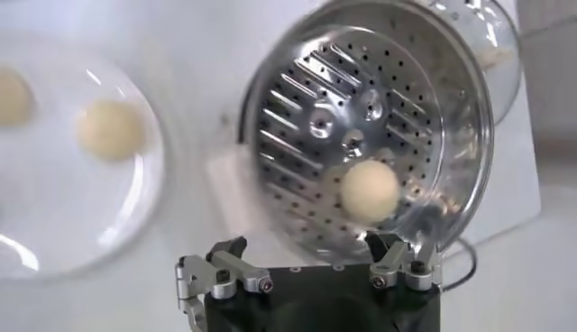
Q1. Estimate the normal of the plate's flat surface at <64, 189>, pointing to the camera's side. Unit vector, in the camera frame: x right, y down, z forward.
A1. x=0.26, y=0.06, z=-0.97

